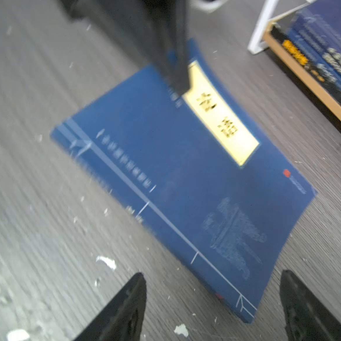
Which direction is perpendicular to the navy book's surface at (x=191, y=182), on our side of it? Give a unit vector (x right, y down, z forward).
(0.32, -0.18, -0.93)
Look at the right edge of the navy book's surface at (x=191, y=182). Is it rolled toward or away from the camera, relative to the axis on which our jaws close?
away
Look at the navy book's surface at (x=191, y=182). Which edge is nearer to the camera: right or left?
left
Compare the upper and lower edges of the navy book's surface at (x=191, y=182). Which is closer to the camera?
lower
